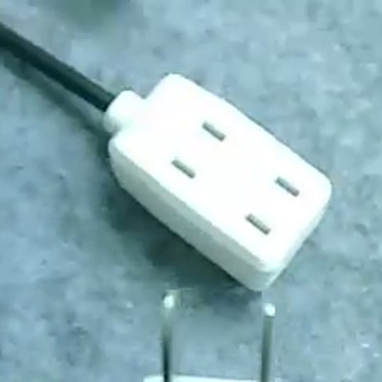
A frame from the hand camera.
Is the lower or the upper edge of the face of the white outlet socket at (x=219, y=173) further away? The upper edge.
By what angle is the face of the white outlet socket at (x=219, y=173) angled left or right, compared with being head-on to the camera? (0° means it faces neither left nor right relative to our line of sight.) 2° right.
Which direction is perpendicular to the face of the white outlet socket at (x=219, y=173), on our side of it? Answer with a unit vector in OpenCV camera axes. (0.00, -0.42, -0.91)
